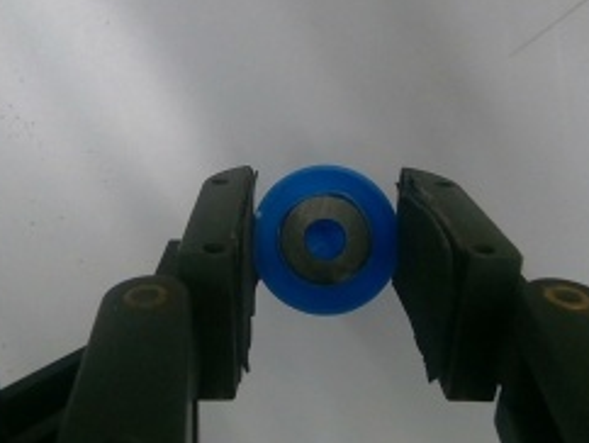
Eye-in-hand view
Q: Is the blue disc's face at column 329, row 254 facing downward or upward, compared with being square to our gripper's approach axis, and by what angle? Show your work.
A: Normal (right, down, forward): [0.15, -0.04, -0.99]
Fingers: [-0.02, -0.33, 0.94]
Result: 22 degrees up
